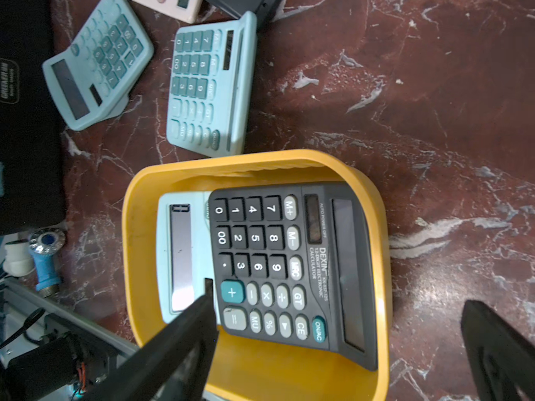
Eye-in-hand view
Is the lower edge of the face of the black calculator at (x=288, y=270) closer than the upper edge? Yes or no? no
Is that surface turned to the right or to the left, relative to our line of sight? to the left
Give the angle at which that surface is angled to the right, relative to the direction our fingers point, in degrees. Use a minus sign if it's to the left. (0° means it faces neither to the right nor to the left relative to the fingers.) -20
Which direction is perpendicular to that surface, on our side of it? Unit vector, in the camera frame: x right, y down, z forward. [-0.55, 0.16, -0.82]
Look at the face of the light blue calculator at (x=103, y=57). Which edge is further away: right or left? the left edge
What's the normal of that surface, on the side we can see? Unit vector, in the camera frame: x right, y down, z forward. [-0.54, 0.05, -0.84]
